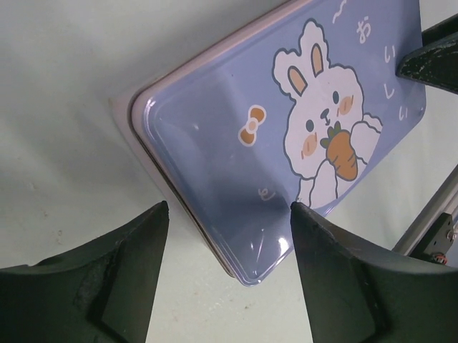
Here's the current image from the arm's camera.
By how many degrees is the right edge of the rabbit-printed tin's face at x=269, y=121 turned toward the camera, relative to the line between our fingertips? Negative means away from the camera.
-31
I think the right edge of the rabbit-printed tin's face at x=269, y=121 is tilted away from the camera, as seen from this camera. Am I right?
yes
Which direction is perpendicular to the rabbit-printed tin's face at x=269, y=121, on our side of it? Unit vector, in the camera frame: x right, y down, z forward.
(0.50, 0.21, -0.84)
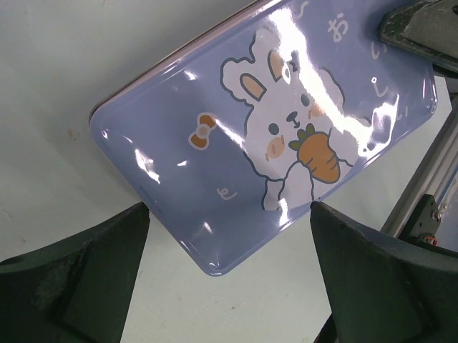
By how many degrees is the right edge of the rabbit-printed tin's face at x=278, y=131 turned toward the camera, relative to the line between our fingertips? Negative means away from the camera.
-18
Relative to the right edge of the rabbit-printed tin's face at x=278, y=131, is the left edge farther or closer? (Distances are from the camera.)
closer
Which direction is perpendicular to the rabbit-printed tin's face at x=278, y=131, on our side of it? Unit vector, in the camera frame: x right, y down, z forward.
(0.29, 0.20, -0.93)
